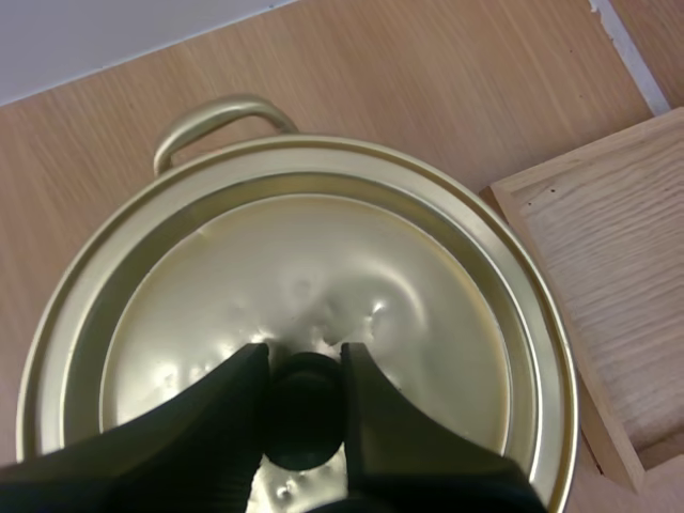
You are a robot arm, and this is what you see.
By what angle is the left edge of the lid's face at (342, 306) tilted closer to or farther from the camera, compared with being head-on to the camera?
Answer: 3° closer to the camera
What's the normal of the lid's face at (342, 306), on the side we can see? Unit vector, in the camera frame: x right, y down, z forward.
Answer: (0.05, -0.07, -1.00)
